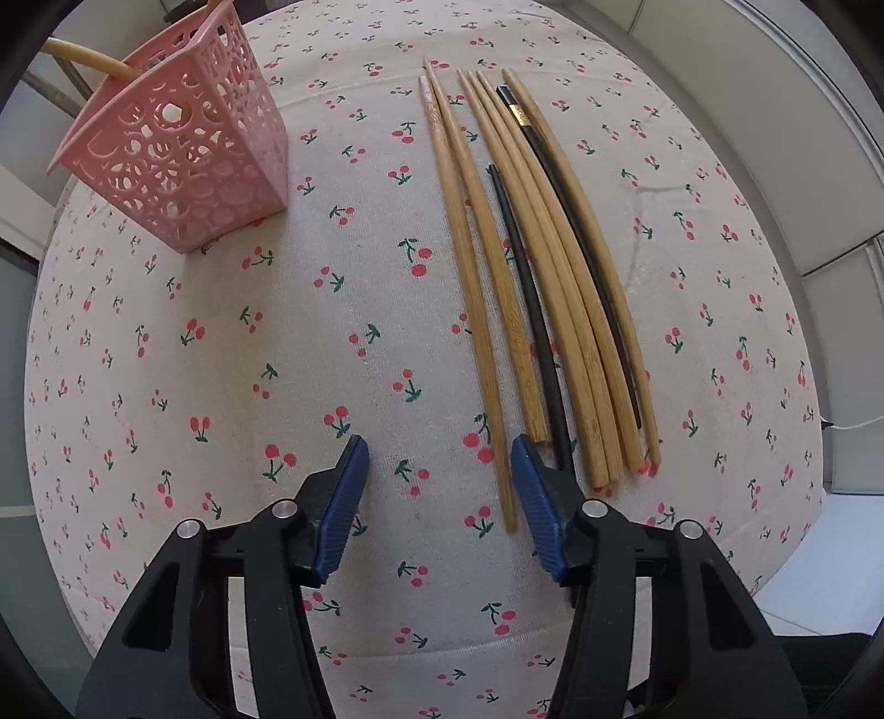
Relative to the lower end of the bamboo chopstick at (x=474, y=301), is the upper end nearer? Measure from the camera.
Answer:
No
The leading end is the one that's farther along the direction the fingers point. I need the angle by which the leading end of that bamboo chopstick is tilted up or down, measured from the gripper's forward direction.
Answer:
65° up
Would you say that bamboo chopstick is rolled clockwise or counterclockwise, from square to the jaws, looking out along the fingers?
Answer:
Counterclockwise
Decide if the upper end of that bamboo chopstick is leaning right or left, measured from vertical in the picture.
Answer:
Left
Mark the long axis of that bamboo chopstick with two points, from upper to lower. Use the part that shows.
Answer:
(x=423, y=76) and (x=511, y=532)
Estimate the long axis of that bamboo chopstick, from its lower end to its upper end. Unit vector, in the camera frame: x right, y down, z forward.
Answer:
(-0.15, -0.97, 0.16)
